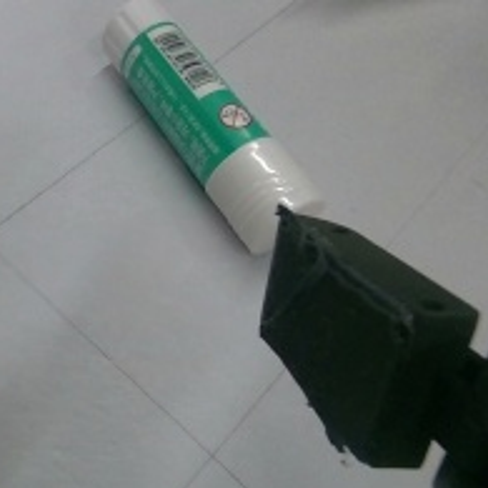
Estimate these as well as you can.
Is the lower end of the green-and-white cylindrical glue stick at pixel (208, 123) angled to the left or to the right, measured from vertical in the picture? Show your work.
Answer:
Ends: lower (292, 232); upper (119, 10)
Result: Right
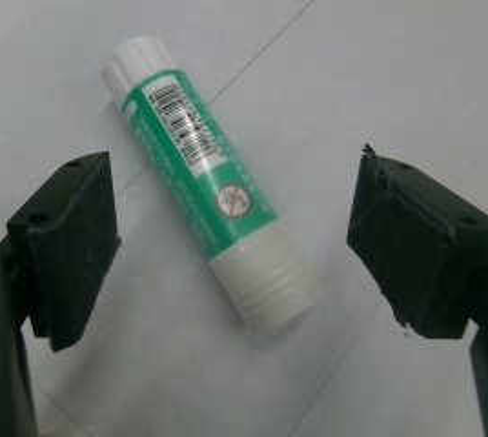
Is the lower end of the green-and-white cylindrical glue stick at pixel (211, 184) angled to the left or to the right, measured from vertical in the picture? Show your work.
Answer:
Ends: lower (296, 316); upper (121, 45)
Result: Right
